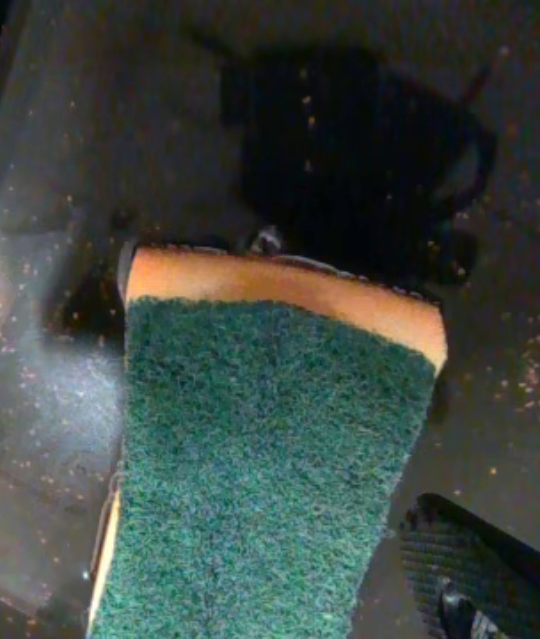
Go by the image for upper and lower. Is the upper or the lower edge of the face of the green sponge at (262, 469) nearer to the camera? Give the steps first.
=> Normal (right, down, forward): (0.03, 0.28, -0.96)
Result: upper
